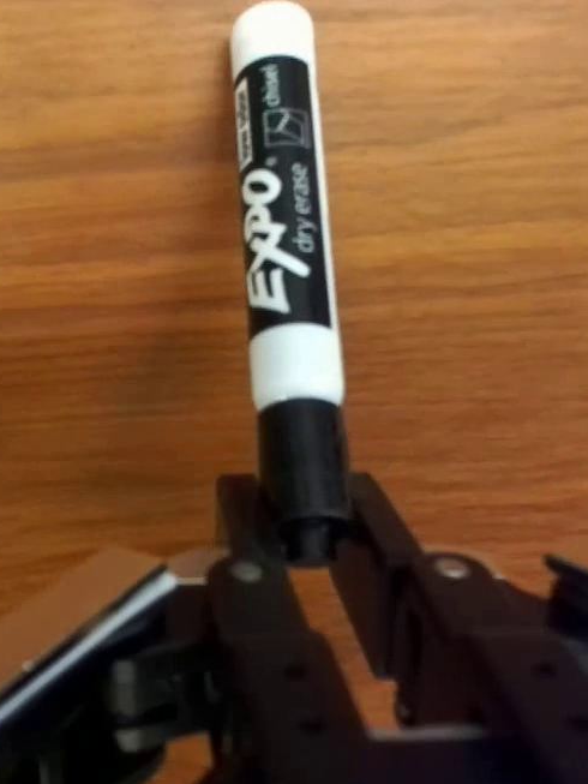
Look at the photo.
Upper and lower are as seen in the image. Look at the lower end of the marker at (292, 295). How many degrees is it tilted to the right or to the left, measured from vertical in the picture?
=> 3 degrees to the right
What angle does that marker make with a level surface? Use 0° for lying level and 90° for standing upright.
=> 36 degrees
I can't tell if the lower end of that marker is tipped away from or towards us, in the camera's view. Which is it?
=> towards us
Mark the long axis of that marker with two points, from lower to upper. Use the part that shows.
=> (308, 564) and (274, 0)
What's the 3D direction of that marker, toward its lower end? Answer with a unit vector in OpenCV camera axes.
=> (0.06, 0.92, -0.38)
